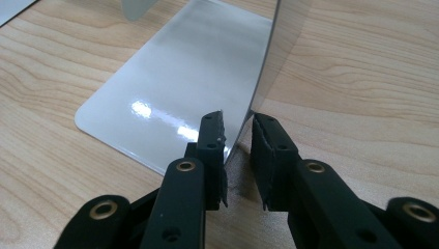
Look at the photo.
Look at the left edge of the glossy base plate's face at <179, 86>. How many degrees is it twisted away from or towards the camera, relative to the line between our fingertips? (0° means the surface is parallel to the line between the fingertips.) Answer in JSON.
{"direction": "towards", "degrees": 2}

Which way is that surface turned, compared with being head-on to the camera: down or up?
up

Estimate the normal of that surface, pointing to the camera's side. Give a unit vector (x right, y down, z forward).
x=0.04, y=-0.51, z=-0.86

